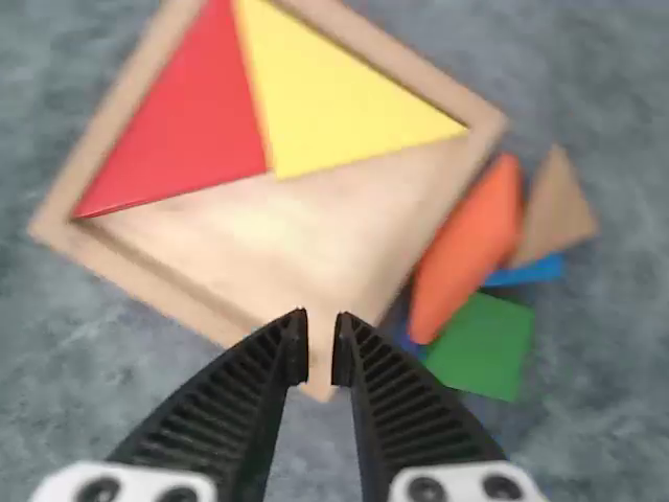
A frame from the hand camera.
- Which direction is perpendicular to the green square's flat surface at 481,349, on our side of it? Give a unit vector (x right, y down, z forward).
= (0.15, -0.03, -0.99)
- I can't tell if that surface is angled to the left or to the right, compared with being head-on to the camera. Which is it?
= Right.
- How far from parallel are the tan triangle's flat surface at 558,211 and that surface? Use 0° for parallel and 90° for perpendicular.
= 11 degrees.
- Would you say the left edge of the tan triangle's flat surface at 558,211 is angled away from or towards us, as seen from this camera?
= Towards.
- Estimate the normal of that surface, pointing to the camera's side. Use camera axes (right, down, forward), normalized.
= (0.23, 0.14, -0.96)
